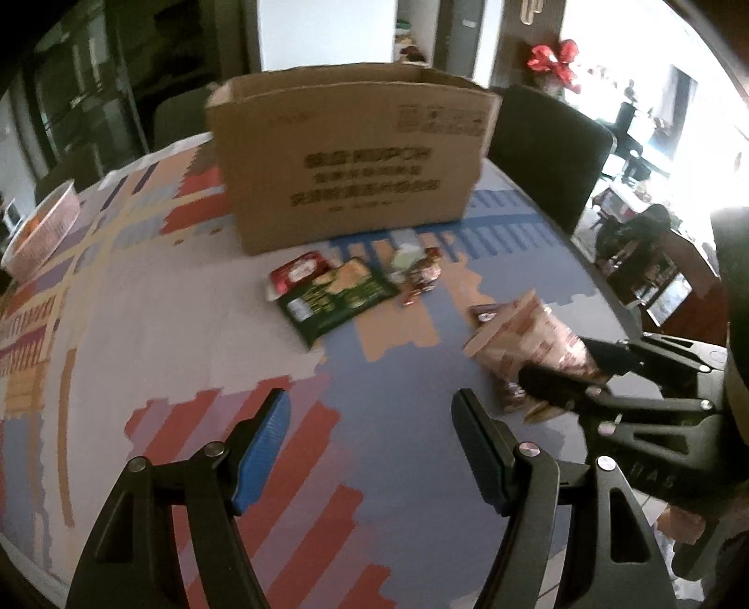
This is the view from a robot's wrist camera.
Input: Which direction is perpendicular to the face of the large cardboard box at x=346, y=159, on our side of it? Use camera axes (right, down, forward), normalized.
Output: [0.27, 0.80, -0.53]
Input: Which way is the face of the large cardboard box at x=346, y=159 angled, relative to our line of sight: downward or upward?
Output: Downward.
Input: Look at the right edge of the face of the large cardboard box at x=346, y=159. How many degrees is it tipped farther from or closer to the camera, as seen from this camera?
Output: Farther from the camera by 13 degrees.
